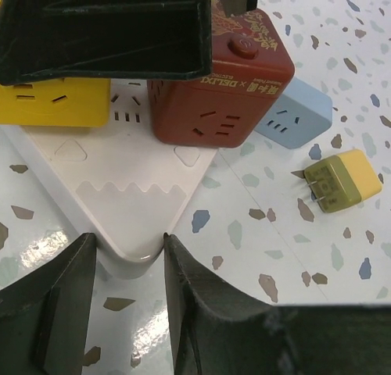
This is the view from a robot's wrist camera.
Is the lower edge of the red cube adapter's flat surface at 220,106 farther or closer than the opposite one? Farther.
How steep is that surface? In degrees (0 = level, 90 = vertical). 80 deg.
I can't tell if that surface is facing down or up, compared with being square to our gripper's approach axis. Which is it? Down.
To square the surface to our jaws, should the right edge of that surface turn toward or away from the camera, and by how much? Turn it 1 deg toward the camera.
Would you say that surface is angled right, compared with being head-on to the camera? Yes.
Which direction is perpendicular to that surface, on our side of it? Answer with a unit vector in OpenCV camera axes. [0.11, 0.86, -0.49]
